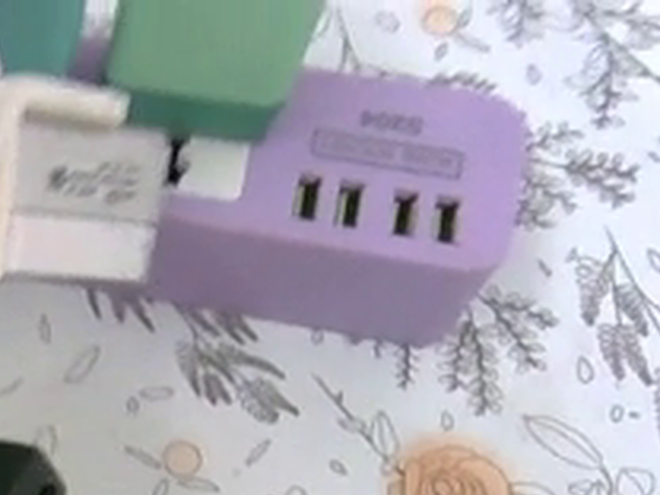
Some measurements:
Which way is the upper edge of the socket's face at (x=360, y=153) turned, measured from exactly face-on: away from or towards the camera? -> away
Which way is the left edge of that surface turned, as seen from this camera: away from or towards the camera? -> towards
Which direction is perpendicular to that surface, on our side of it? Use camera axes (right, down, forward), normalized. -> [0.30, -0.56, -0.77]
